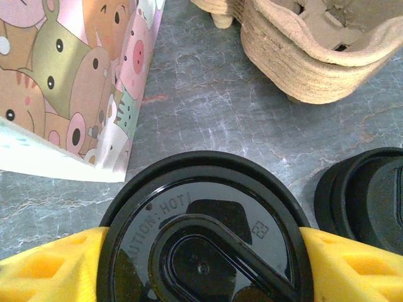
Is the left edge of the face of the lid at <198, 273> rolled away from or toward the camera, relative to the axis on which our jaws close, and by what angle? toward the camera by 2 deg
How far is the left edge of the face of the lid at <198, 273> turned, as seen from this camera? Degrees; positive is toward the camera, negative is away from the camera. 0
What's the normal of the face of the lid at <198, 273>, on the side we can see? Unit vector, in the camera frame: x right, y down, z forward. (0.02, -0.34, -0.94)
